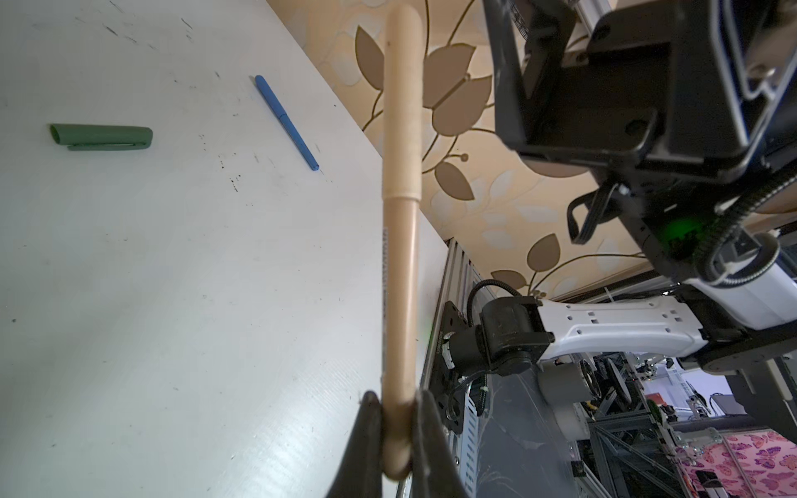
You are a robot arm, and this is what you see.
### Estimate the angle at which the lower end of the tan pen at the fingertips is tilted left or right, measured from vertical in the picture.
1 deg left.

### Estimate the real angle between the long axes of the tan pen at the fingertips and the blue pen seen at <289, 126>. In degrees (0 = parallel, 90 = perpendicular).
35 deg.

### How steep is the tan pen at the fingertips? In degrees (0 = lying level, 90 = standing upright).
28 deg.

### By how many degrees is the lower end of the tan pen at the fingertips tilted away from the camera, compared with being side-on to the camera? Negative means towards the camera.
-1

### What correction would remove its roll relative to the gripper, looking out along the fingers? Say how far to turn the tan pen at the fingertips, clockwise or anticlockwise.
Turn it 1 deg anticlockwise.

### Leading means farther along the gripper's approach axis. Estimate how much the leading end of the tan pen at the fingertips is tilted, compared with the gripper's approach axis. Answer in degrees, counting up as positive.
63

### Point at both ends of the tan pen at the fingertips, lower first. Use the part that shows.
<396, 479> and <405, 4>

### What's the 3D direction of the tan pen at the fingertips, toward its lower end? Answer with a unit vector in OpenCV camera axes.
x=-0.02, y=1.00, z=0.00

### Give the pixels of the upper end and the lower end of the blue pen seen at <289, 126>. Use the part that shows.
<256, 75> and <317, 170>

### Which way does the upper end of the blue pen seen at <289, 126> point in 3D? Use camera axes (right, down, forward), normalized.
x=-0.55, y=-0.82, z=-0.12

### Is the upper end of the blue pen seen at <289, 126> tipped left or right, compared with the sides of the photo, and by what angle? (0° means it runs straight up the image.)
33 deg left.

